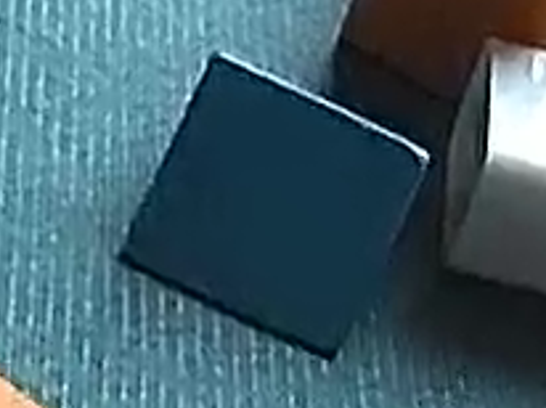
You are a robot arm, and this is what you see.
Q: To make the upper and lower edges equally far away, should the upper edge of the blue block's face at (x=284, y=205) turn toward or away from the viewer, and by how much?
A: 0 degrees
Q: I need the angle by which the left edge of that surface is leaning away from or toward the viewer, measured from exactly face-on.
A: 0 degrees
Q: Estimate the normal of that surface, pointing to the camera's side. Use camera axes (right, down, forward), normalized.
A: (-0.01, 0.00, -1.00)
